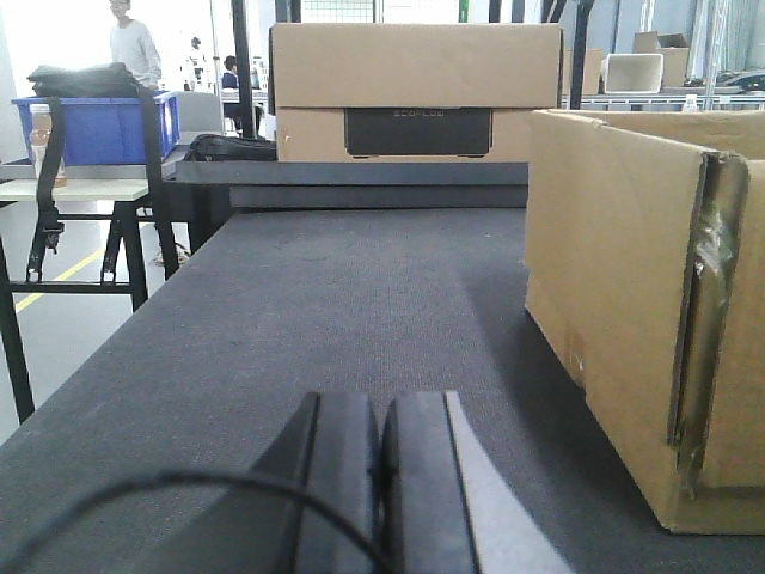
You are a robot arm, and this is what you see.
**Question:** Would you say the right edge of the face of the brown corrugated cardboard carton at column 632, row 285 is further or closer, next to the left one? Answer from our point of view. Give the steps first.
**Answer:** Normal (right, down, forward): (-1.00, 0.05, 0.02)
Result: Closer.

